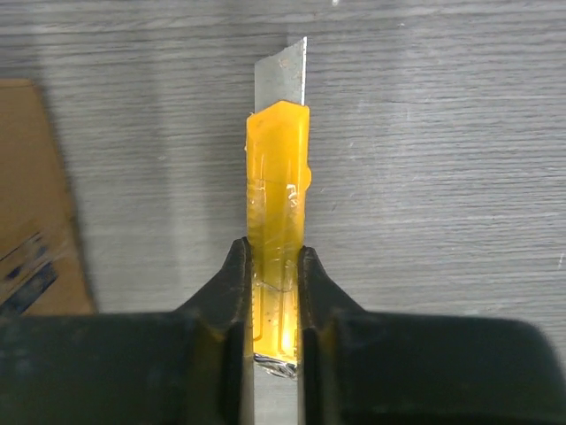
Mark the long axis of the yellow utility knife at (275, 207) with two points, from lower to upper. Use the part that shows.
(273, 375) and (278, 36)
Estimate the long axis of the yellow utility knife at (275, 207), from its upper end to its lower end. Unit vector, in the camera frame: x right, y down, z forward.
(-0.02, 0.97, 0.24)
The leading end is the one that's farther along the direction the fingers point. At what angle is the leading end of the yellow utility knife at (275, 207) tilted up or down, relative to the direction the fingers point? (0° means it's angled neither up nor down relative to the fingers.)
up by 54 deg
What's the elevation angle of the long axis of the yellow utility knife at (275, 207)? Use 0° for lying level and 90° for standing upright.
8 deg
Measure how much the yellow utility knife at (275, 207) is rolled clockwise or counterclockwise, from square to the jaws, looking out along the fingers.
clockwise by 1 deg
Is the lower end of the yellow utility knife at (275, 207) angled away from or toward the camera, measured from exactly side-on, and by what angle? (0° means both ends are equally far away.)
away by 16 deg
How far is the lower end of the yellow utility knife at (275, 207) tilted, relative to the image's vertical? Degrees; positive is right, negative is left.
-1
